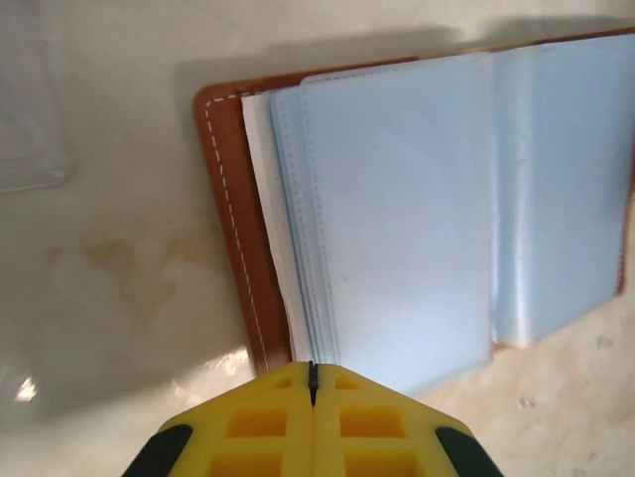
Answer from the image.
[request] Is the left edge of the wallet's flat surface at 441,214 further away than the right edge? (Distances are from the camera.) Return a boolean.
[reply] False
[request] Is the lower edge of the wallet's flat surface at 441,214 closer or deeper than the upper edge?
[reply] Deeper.
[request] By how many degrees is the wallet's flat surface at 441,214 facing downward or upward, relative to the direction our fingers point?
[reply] 12 degrees up.
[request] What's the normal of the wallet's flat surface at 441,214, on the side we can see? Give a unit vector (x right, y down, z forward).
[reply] x=0.40, y=0.22, z=-0.89
